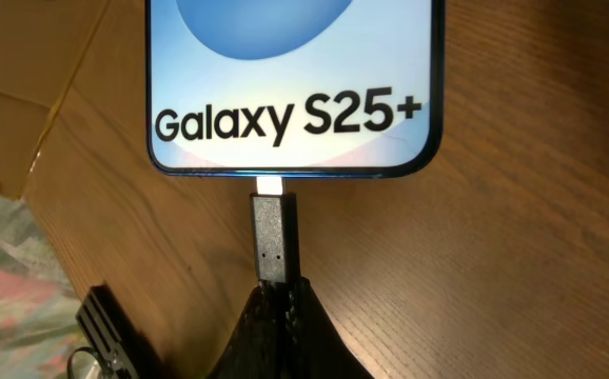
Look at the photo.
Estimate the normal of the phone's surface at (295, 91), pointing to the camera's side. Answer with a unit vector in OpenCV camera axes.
x=-0.30, y=0.07, z=-0.95
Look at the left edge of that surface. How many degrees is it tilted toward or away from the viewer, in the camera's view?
away from the viewer by 19°
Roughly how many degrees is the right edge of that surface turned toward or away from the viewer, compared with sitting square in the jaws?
toward the viewer by 23°
